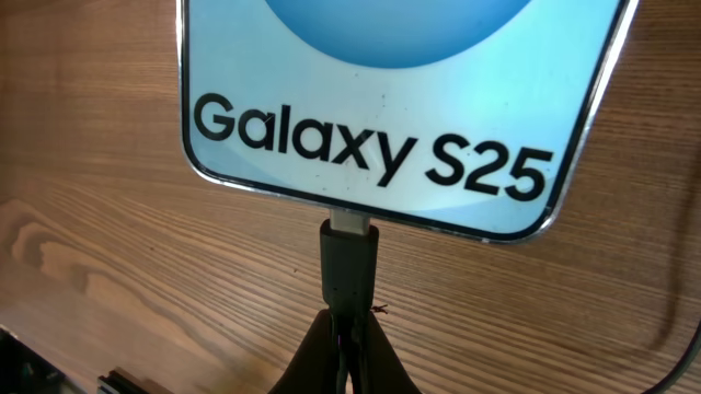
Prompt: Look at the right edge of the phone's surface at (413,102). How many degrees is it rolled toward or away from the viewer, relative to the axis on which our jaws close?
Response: Toward by 12 degrees.

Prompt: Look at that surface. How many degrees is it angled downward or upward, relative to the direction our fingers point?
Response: Up by 10 degrees.

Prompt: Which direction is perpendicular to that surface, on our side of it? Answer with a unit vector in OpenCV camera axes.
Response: (-0.21, 0.25, -0.95)

